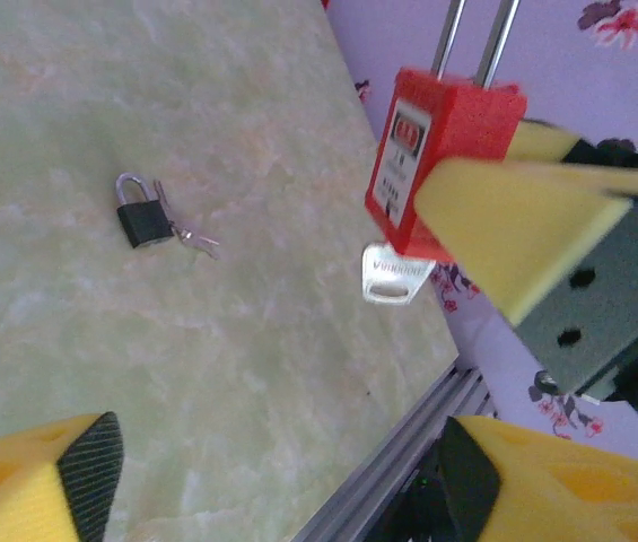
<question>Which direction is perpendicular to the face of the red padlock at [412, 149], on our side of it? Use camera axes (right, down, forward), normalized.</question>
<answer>x=-0.96, y=-0.05, z=-0.27</answer>
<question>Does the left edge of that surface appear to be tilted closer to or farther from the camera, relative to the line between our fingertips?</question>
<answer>farther</answer>
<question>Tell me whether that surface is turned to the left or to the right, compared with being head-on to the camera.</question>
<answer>left</answer>
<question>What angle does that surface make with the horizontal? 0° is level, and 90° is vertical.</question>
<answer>54 deg</answer>
